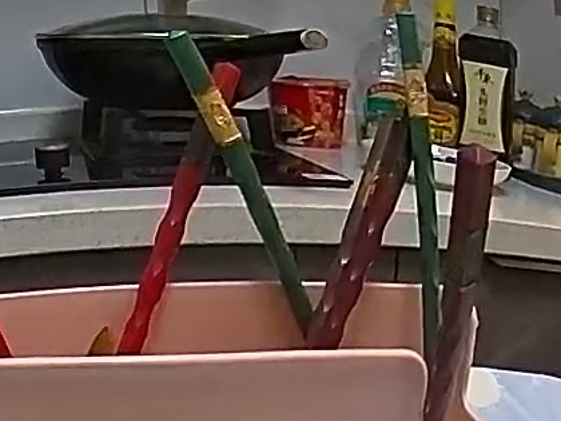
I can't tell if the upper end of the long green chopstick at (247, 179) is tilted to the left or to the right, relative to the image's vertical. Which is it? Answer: To the left
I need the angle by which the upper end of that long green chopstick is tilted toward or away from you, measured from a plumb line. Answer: Toward me by 8°
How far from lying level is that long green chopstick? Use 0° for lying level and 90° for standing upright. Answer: 65°
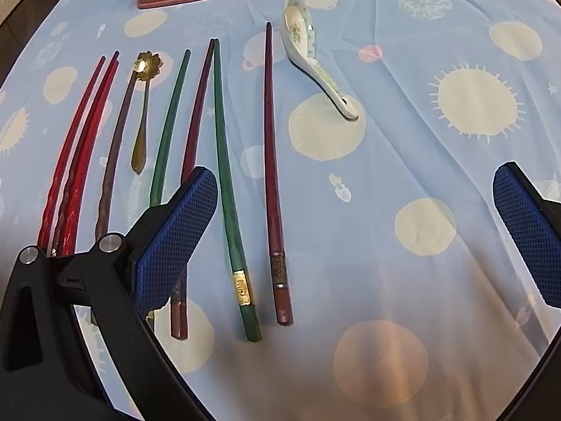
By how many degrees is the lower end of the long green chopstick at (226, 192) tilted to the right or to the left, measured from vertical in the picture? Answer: To the right by 7°
